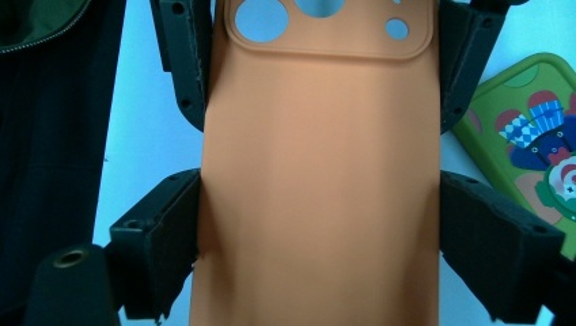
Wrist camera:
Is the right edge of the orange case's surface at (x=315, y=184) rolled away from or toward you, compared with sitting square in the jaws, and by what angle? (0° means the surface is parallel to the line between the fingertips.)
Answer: 1 degree away from me
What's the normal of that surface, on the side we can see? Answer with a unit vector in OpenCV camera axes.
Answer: x=0.03, y=-0.13, z=-0.99
